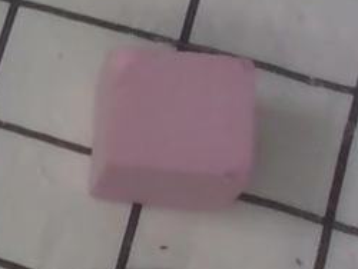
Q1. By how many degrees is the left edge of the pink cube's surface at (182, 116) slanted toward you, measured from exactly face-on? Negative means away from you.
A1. 10

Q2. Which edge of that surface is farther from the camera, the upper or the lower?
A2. upper

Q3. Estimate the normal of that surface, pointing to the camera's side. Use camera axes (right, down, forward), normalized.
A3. (0.17, -0.30, -0.94)

